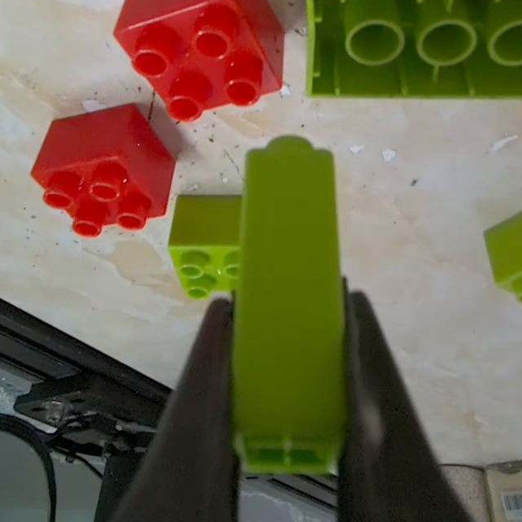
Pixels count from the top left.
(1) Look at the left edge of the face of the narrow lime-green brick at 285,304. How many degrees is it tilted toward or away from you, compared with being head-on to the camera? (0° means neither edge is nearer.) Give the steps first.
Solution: Normal (right, down, forward): x=0.02, y=-0.39, z=-0.92
Result: 3 deg toward
